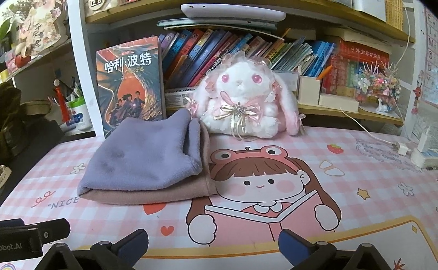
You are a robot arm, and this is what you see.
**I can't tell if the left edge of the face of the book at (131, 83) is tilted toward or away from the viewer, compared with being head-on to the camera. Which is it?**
Away

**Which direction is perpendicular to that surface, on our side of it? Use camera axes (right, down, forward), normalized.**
[-0.15, 0.23, -0.96]

